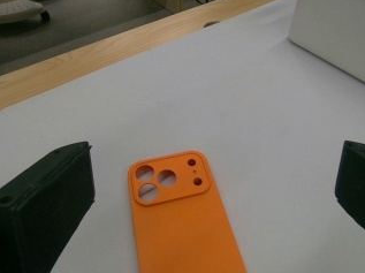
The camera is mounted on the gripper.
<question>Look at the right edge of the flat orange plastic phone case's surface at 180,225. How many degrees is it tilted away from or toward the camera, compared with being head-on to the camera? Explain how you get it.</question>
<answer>Normal (right, down, forward): x=0.00, y=-0.58, z=-0.82
Result: 0 degrees</answer>
